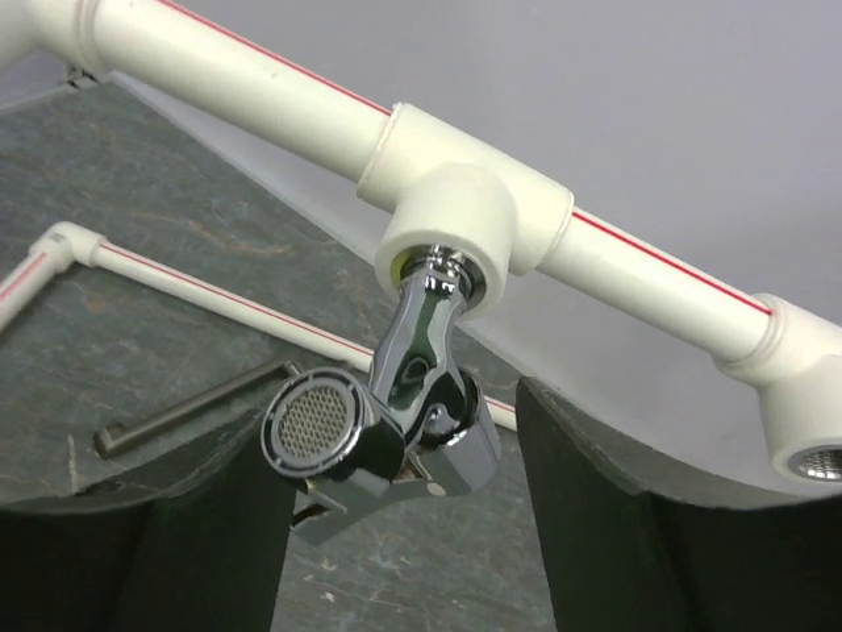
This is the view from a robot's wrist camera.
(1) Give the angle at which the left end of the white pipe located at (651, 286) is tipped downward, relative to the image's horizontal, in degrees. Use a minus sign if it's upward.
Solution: -28
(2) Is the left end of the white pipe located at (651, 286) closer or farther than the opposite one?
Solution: Closer.
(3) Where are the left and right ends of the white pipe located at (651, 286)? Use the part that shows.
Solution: (556, 235) and (759, 343)
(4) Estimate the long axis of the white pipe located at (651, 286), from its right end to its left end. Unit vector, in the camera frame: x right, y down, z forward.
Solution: (-0.89, -0.42, -0.16)
